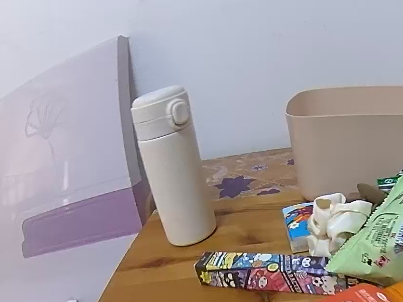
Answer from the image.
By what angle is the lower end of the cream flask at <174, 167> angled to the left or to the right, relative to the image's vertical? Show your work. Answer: Ends: lower <194, 244>; upper <161, 88>
Result: 12 deg to the right
